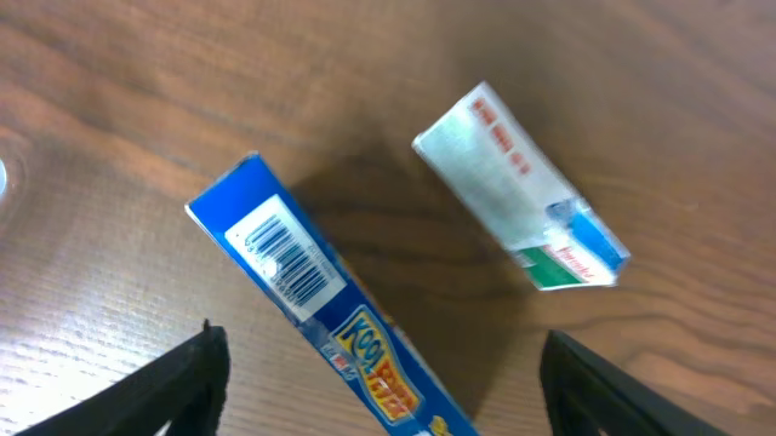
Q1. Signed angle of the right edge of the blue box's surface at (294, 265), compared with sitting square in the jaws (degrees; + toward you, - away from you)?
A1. -13

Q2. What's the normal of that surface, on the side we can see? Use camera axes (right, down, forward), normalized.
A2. [0.22, -0.14, -0.96]

